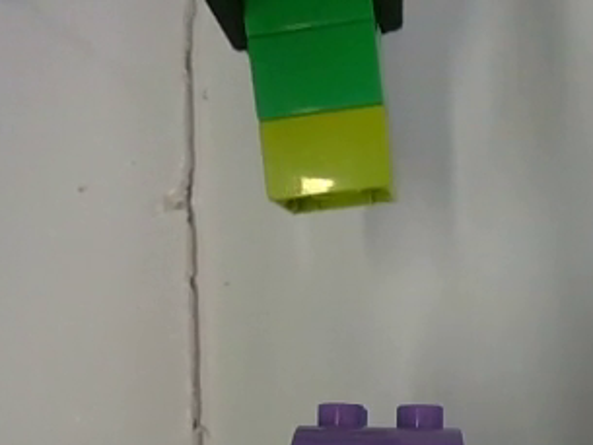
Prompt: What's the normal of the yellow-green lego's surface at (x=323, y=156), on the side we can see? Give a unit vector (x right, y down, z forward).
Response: (-0.19, -0.12, -0.98)

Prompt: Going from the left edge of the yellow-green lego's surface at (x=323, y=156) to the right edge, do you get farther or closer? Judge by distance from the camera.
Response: closer

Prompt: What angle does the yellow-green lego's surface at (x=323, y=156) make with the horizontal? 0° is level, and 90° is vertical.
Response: 19 degrees

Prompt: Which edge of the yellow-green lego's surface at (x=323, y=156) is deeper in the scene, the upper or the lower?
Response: the upper edge

